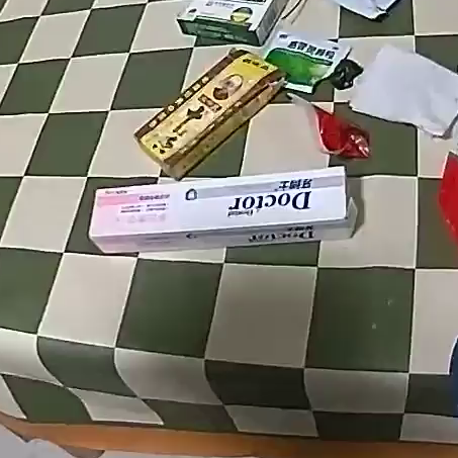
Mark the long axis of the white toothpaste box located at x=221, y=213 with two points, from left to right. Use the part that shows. x=88, y=221 and x=354, y=203
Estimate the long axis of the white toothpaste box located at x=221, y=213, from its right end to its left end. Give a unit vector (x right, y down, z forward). (-0.97, 0.06, 0.24)
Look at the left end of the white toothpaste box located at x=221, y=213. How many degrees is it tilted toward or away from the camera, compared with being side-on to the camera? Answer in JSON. {"direction": "away", "degrees": 15}
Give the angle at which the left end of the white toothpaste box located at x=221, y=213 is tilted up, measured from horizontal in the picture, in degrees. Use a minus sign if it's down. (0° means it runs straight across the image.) -4
